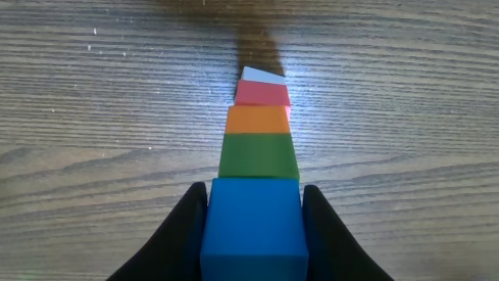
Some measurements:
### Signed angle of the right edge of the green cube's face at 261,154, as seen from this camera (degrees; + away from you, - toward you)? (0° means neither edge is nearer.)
2

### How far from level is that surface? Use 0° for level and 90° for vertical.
89°

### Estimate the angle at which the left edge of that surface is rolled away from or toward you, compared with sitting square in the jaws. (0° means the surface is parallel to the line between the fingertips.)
away from me by 1°

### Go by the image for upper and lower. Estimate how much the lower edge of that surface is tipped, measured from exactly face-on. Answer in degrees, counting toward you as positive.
57

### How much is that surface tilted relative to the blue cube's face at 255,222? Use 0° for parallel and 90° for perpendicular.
10°

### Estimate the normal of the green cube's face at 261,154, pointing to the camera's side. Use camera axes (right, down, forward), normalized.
x=0.00, y=-0.86, z=-0.52

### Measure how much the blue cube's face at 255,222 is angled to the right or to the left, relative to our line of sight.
to the left by 1°

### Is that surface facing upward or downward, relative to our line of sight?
upward

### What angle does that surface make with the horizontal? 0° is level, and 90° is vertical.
80°

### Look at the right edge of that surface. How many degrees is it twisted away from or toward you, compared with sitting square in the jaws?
toward me by 2°

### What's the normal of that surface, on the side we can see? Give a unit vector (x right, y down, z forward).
x=-0.02, y=-0.76, z=-0.65

